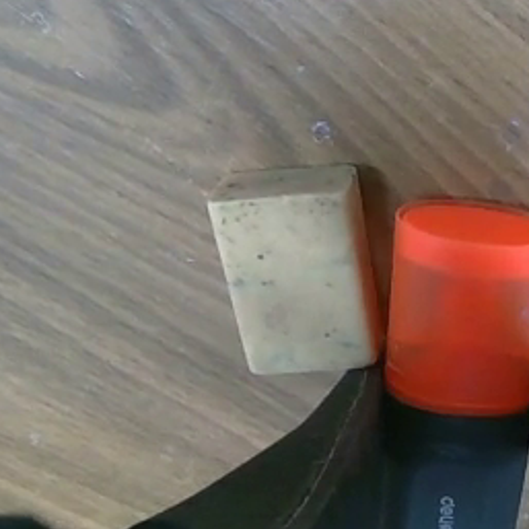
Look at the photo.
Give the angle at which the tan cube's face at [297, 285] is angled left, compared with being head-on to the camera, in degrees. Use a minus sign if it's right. 13
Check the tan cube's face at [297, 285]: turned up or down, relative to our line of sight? down
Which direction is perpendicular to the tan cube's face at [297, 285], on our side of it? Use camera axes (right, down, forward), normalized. [-0.23, 0.46, -0.86]
